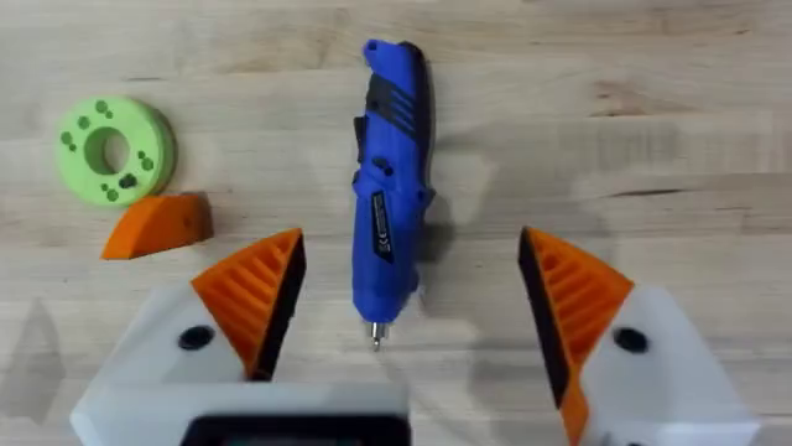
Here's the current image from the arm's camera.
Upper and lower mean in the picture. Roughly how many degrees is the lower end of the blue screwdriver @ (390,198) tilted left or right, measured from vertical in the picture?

6 degrees left

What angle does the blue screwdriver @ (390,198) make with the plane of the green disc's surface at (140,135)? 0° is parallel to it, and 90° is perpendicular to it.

3 degrees

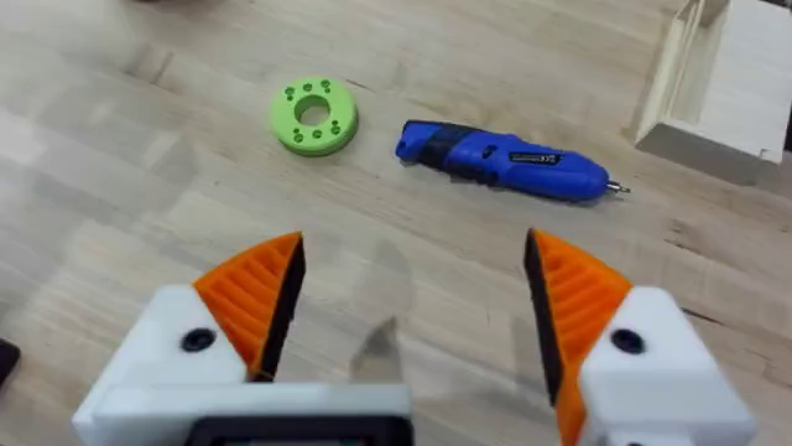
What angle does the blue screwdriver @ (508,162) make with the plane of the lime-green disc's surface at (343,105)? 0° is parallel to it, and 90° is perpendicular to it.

3 degrees

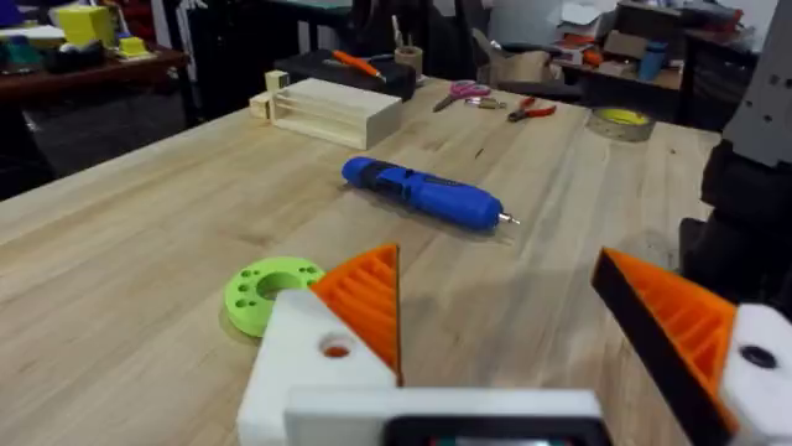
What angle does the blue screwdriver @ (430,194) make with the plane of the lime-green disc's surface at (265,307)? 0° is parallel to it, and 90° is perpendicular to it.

1 degree

